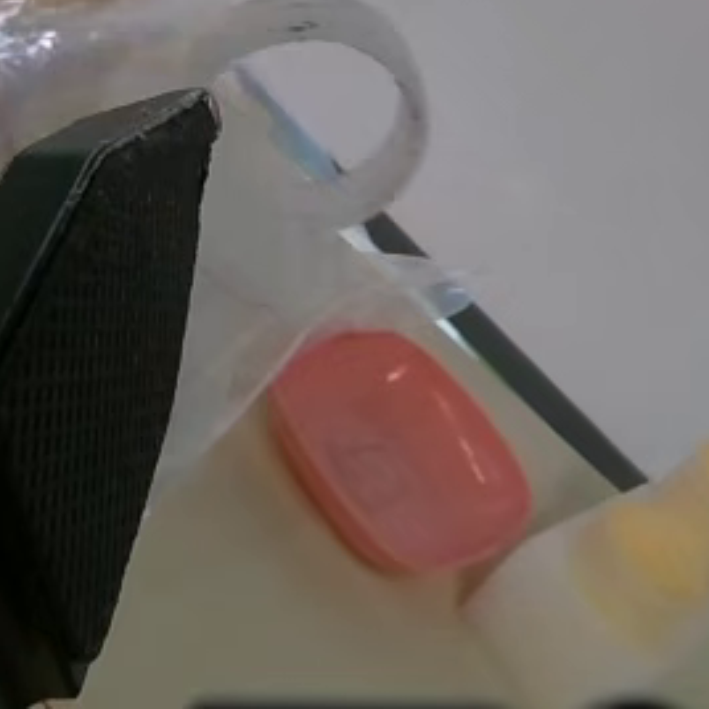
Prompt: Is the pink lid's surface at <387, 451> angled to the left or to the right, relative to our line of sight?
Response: right

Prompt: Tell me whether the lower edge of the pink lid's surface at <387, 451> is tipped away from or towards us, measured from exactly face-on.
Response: towards

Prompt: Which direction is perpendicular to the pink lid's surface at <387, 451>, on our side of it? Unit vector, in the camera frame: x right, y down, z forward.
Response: [0.66, -0.57, -0.49]

